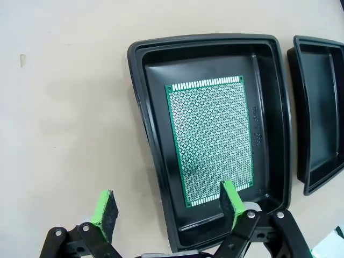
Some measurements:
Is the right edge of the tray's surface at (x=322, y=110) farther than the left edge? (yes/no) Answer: yes
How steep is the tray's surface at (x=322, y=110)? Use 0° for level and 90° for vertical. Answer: 1 degree
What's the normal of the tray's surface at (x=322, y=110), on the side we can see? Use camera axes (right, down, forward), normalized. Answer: x=0.20, y=0.11, z=-0.97
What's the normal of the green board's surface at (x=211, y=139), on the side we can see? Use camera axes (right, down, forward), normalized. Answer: x=0.22, y=0.11, z=-0.97
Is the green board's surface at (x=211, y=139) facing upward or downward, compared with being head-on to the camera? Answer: down
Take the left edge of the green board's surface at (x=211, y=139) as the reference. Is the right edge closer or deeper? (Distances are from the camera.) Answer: deeper
